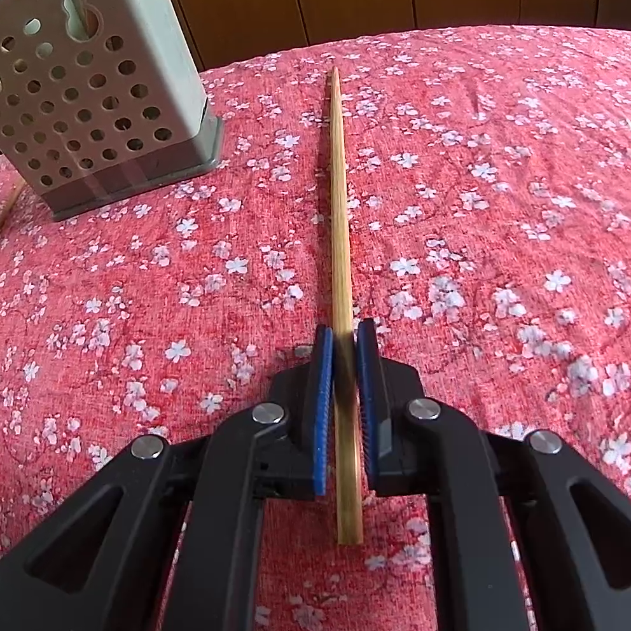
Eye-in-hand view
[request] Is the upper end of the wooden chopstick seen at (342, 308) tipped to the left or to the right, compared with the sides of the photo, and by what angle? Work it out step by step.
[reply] Ends: upper (335, 67); lower (351, 544)
Result: To the left by 2 deg
